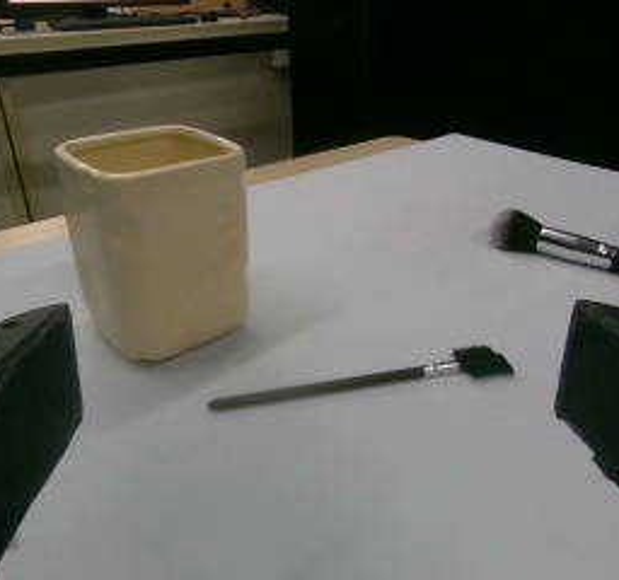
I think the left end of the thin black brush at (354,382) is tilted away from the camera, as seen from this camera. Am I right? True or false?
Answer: false
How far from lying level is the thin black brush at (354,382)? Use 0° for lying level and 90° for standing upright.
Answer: 1°
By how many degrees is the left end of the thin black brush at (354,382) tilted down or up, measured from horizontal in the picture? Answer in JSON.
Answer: {"direction": "down", "degrees": 10}
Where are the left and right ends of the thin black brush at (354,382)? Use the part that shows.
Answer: (208,407) and (510,356)
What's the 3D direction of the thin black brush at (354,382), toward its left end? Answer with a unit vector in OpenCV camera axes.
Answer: x=-0.96, y=0.13, z=-0.24
